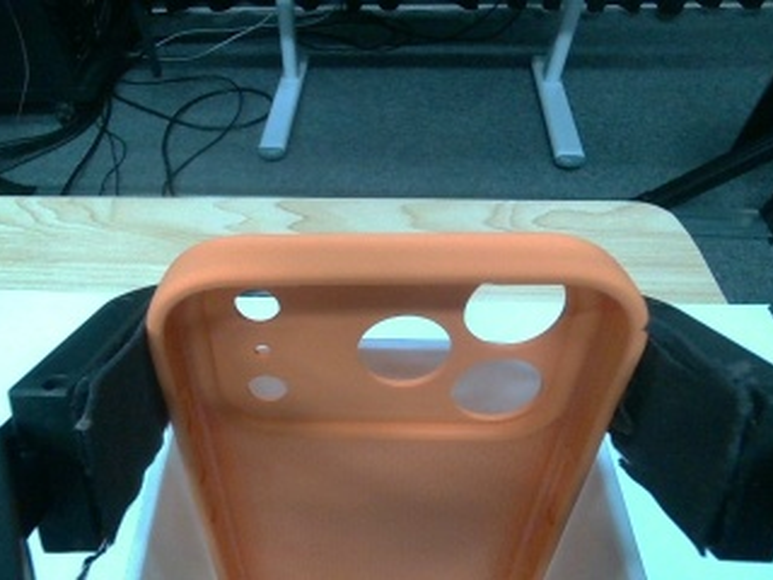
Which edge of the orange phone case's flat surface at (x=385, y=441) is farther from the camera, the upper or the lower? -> The lower edge.
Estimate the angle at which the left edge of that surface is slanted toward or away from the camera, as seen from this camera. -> Toward the camera by 3 degrees.
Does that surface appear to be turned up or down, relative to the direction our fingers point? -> Down.
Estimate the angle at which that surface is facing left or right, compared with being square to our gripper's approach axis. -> Left by 3 degrees.
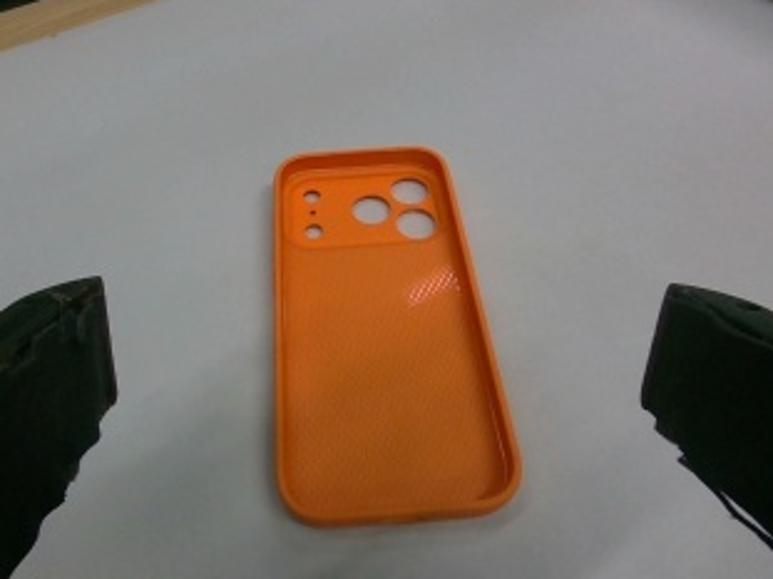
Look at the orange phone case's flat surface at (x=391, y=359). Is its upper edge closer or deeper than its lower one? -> Deeper.
